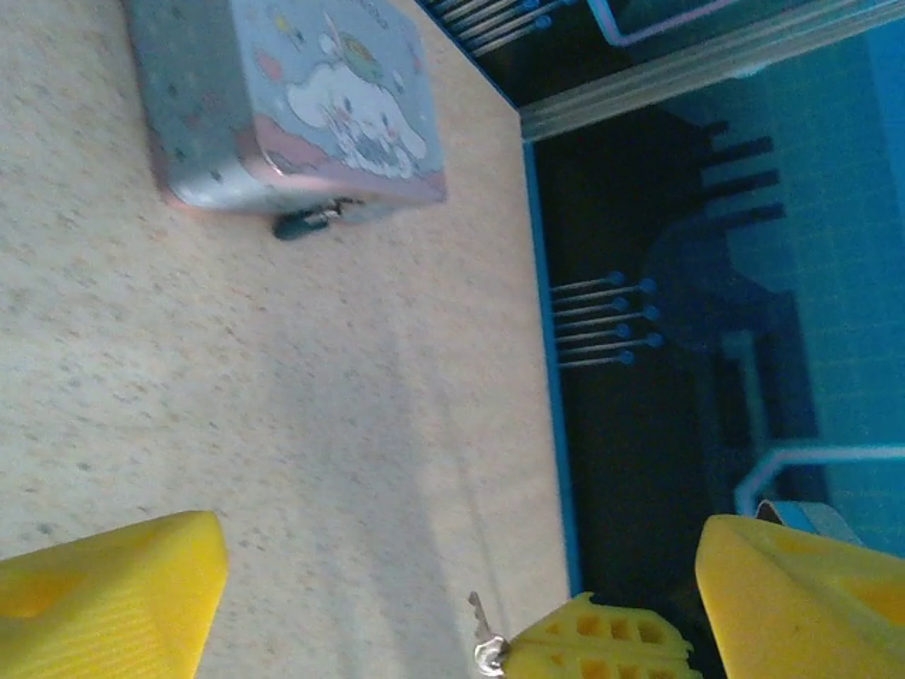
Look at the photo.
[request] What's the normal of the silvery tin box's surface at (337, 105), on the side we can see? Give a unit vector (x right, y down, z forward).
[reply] (0.86, -0.13, -0.49)
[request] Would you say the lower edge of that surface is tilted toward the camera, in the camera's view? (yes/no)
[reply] Yes
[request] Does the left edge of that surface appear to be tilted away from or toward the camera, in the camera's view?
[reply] Toward
